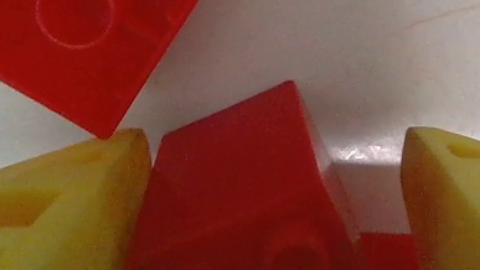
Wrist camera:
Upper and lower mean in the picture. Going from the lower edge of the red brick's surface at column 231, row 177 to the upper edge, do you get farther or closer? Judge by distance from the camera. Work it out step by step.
Normal (right, down, forward): (-0.41, -0.80, -0.44)
Result: farther

